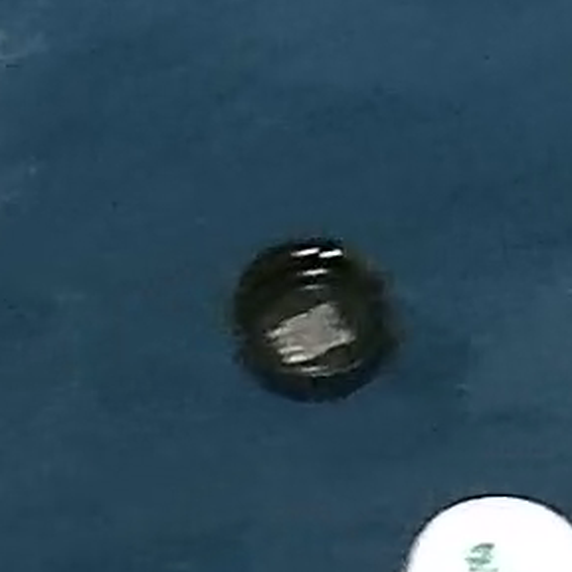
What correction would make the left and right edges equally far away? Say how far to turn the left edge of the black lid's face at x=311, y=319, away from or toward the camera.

Turn it toward the camera by 3°

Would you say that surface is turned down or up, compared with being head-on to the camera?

Up

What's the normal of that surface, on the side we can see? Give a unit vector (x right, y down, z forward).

(-0.06, -0.52, -0.85)

